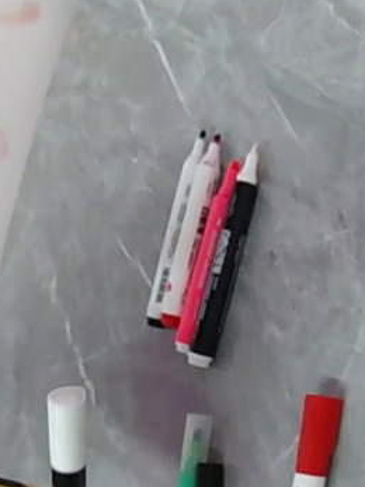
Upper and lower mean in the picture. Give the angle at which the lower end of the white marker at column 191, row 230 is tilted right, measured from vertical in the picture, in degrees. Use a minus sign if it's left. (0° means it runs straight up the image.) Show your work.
Ends: lower column 165, row 326; upper column 218, row 135
Result: -15
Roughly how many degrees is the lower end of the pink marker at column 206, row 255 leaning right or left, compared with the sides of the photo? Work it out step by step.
Ends: lower column 180, row 352; upper column 233, row 159
Result: 16° left
